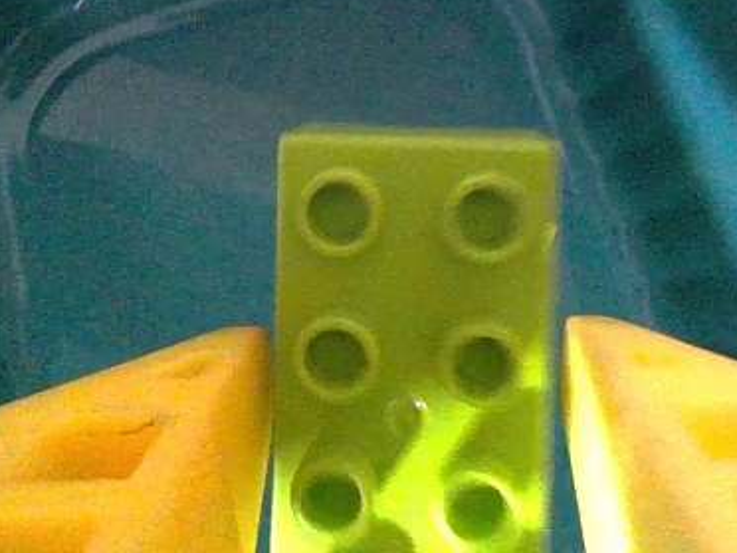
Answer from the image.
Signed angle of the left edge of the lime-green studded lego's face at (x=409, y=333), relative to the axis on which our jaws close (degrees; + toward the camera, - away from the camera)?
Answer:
0
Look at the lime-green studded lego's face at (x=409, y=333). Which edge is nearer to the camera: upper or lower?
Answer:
upper
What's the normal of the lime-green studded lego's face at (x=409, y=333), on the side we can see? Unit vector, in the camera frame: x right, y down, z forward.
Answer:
[-0.05, 0.26, -0.97]
